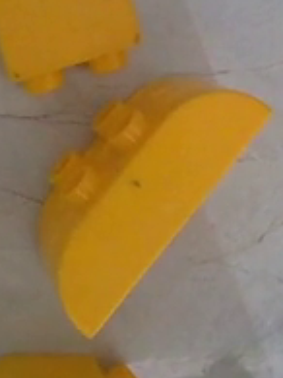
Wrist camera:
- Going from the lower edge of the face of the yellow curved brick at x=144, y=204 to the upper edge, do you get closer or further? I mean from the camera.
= closer
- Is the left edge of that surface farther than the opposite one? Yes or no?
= no
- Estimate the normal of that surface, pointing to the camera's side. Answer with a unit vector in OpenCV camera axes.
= [0.28, 0.24, -0.93]
